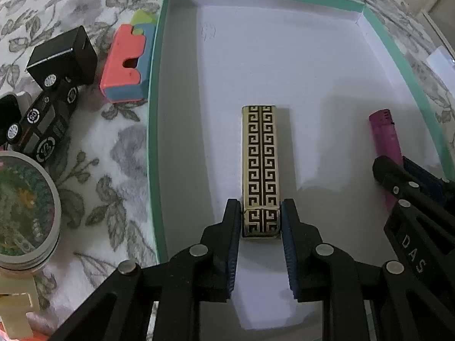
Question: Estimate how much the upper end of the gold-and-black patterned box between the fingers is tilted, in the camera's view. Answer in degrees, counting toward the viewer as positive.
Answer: -20

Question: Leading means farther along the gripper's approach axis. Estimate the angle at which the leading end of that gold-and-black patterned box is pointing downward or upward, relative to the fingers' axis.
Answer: upward by 50 deg

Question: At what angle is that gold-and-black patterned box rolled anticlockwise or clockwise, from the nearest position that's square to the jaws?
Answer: anticlockwise by 2 deg

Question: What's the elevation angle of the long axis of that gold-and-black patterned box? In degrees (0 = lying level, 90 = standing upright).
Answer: 1 deg

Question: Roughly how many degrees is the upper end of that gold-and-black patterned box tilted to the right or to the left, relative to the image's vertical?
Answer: to the left by 2 deg

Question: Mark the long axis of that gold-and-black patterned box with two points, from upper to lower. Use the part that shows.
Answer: (258, 105) and (262, 237)

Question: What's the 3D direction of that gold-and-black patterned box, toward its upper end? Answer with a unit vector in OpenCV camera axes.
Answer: (0.02, -0.95, 0.32)

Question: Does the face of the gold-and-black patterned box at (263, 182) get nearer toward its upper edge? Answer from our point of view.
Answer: nope

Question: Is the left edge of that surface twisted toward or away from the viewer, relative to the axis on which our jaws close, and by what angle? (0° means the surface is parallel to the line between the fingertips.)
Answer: toward the viewer by 5 deg

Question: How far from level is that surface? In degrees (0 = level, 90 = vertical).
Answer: 7 deg

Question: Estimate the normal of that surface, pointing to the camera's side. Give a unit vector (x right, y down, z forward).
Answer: (-0.02, -0.33, -0.95)

